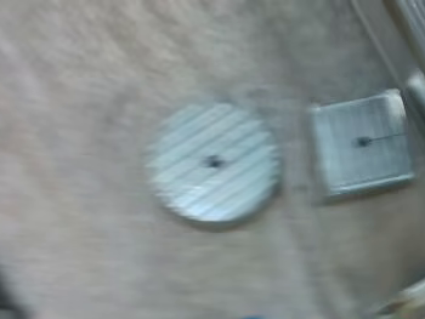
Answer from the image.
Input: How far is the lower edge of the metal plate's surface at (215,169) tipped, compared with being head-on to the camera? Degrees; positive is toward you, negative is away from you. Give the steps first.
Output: Normal (right, down, forward): [-0.04, -0.28, -0.96]
Result: 16
